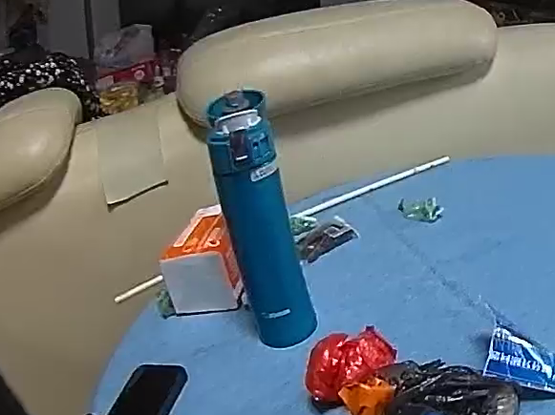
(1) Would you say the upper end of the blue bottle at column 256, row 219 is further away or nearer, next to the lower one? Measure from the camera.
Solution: Nearer.
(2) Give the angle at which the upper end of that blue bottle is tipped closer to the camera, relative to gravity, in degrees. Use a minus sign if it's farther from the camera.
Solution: -1
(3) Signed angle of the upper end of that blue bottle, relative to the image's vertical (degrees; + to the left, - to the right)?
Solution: 14
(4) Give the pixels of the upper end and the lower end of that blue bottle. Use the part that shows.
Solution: column 232, row 90 and column 294, row 344
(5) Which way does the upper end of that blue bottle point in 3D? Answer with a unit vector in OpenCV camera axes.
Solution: x=-0.23, y=-0.91, z=-0.35
